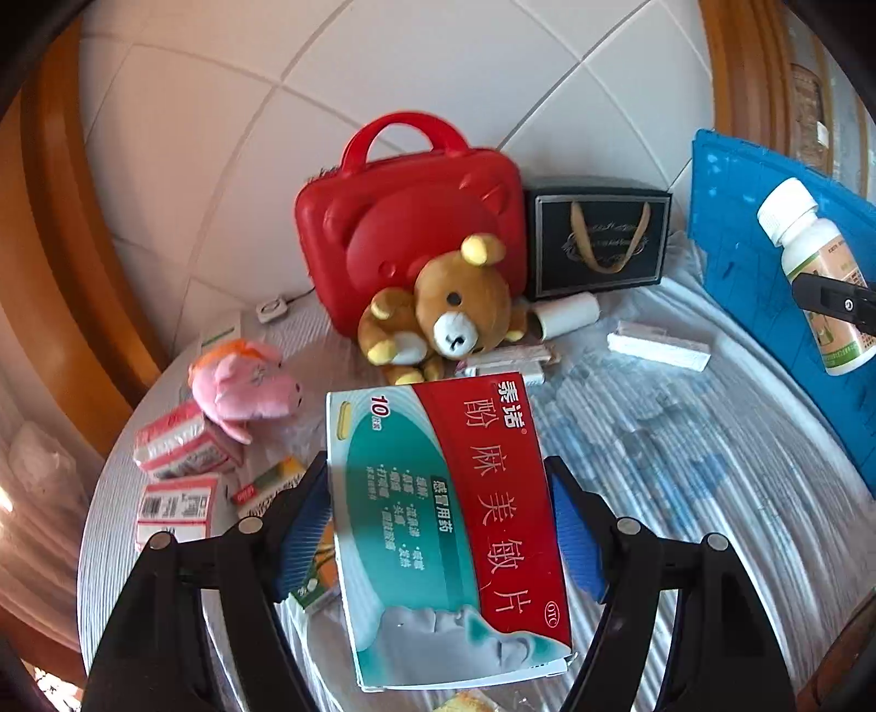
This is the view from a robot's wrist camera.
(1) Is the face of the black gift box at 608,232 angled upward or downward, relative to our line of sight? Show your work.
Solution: Normal (right, down, forward): [0.15, 0.60, -0.79]
Result: down
